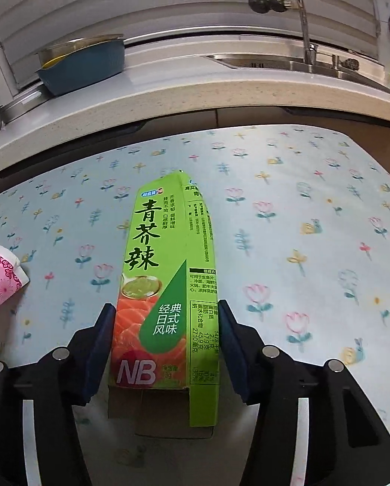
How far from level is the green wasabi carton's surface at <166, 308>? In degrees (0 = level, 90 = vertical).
4°

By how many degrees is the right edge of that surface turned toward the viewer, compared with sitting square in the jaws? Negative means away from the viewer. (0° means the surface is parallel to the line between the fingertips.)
8

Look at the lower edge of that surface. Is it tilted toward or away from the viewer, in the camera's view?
toward

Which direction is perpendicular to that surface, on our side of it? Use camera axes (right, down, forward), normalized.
x=-0.05, y=-0.67, z=-0.74

